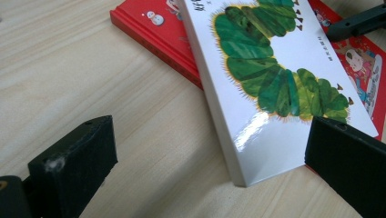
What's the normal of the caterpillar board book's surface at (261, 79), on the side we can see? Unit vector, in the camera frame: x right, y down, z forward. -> (0.26, -0.32, -0.91)
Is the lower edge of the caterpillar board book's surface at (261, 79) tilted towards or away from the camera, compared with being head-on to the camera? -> towards
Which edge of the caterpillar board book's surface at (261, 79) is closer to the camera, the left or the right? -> left
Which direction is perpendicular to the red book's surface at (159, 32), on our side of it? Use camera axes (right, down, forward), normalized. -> (0.27, -0.28, -0.92)
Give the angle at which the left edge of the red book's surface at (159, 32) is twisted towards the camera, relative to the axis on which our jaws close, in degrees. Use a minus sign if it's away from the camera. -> 16
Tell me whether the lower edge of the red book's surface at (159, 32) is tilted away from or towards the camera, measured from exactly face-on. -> towards
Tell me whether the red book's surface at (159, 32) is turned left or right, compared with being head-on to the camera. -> right
